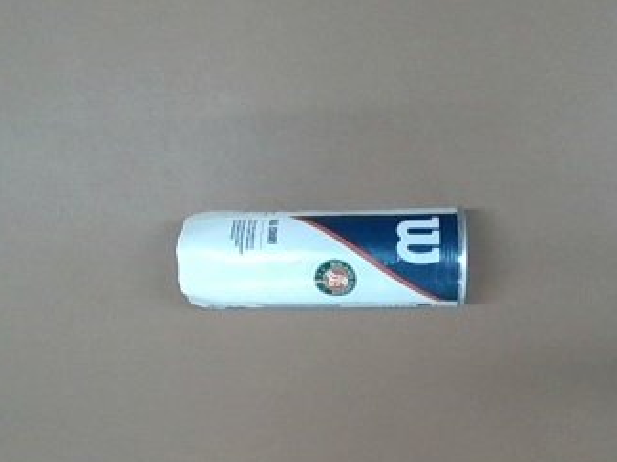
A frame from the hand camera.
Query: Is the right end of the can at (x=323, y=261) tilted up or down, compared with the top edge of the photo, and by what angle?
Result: 1° up
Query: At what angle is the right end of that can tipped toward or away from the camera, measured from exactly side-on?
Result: 7° toward
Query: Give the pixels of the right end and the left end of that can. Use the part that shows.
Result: (x=466, y=258) and (x=177, y=264)
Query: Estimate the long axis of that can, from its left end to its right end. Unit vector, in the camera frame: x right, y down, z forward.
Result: (0.99, -0.03, -0.13)
